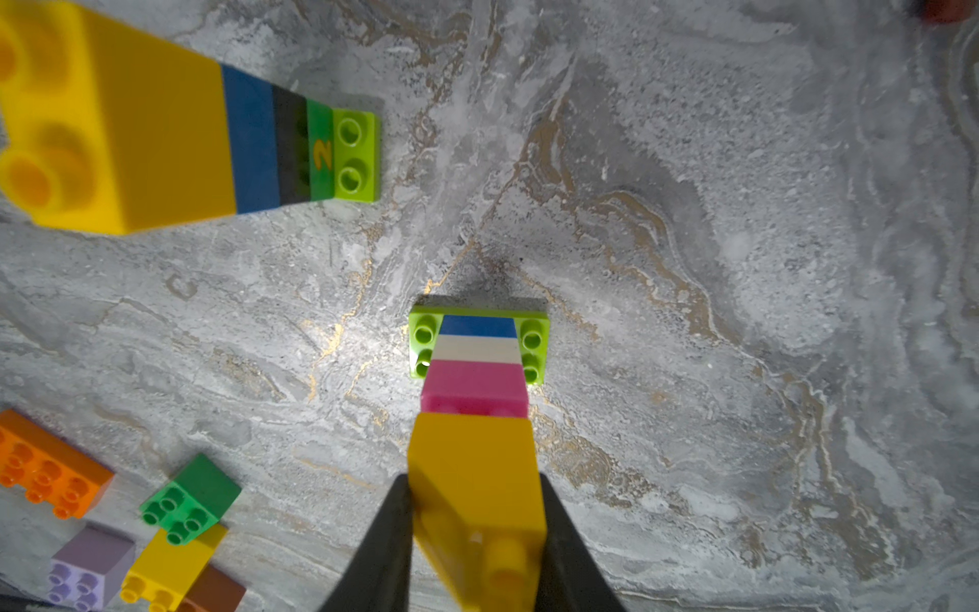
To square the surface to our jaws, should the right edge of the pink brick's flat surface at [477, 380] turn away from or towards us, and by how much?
Turn it towards us by 4 deg

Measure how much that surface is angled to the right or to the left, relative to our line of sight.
Right by 8 deg

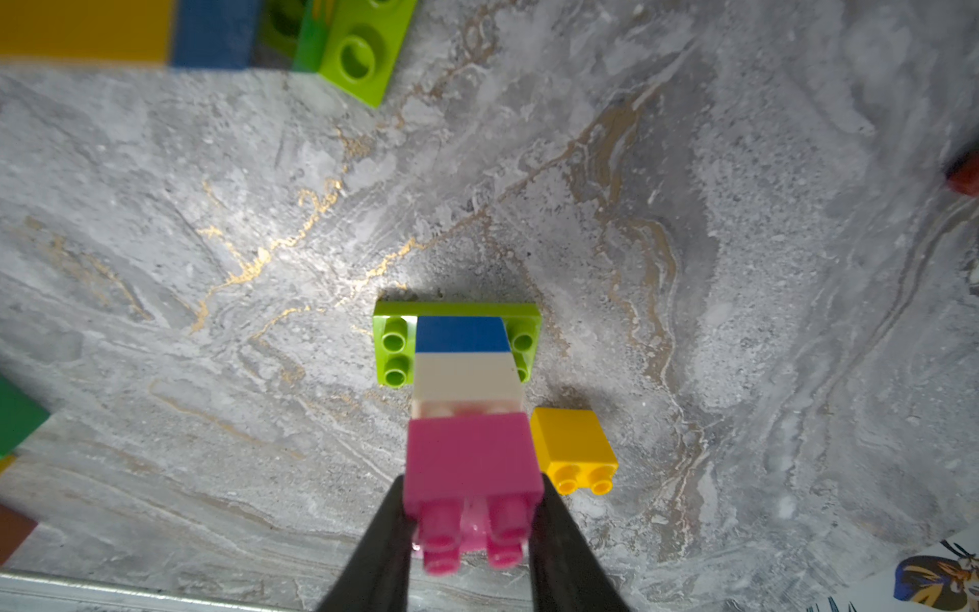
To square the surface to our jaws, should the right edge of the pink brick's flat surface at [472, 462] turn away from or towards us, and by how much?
Turn it towards us by 4 deg

